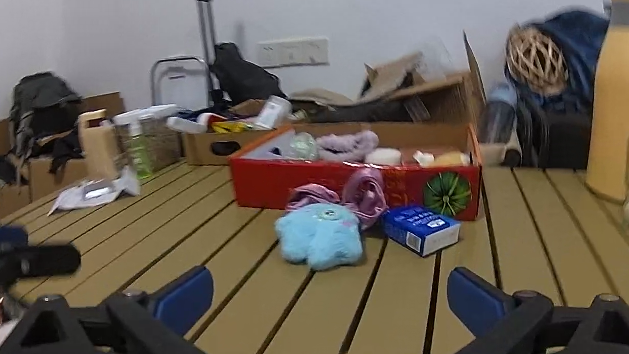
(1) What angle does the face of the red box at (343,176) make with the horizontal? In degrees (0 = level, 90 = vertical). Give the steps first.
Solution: Normal (right, down, forward): [-0.34, 0.39, -0.86]
Up: [-0.08, -0.94, -0.33]
Result: 87°
